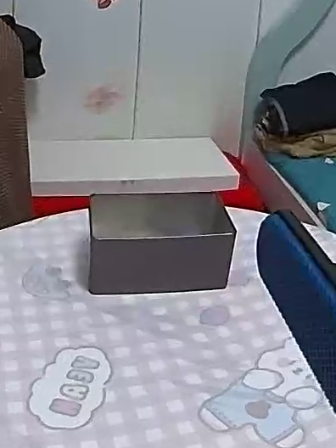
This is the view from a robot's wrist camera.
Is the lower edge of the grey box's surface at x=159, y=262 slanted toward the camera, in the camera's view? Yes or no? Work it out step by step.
Normal (right, down, forward): x=0.16, y=0.51, z=-0.84
Result: No.

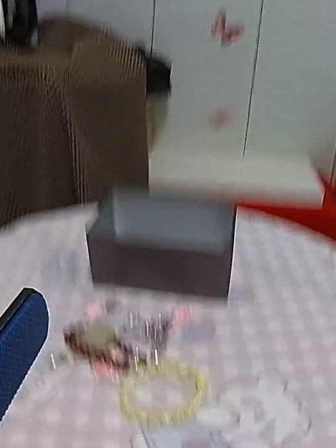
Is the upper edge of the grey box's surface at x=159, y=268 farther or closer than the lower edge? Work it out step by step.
Normal (right, down, forward): x=-0.18, y=0.53, z=-0.83
Result: Closer.

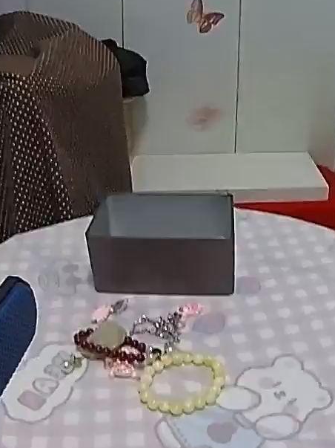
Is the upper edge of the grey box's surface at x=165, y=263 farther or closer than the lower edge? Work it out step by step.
Normal (right, down, forward): x=-0.11, y=0.49, z=-0.86
Result: Closer.

